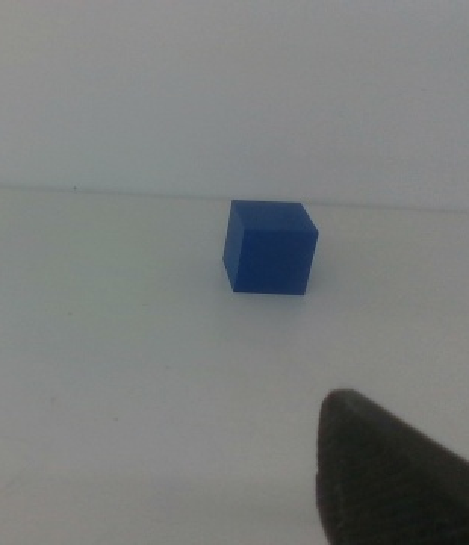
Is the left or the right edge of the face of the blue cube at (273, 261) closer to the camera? left
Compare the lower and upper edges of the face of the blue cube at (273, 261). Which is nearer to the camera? upper
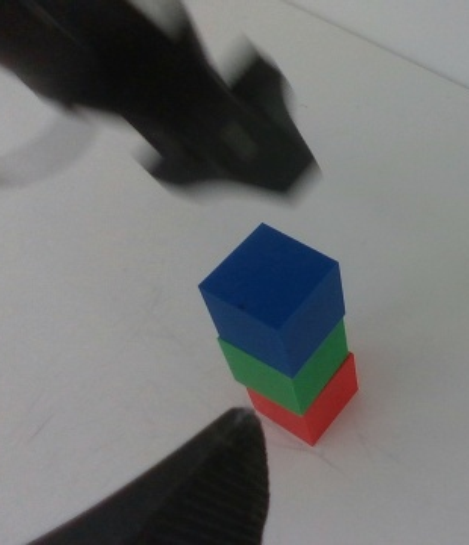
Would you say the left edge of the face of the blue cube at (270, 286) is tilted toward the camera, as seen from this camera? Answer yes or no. no
